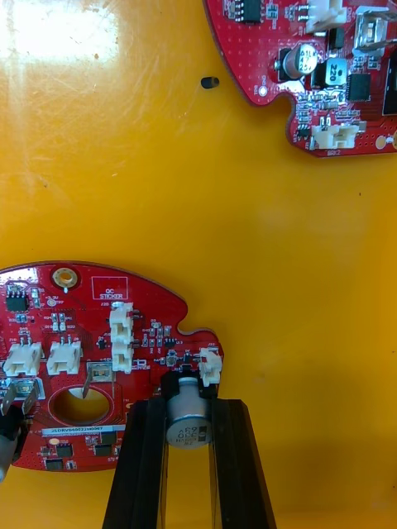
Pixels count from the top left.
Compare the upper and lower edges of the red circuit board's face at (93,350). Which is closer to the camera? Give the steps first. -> Normal (right, down, forward): (0.16, 0.33, -0.93)
Result: the upper edge
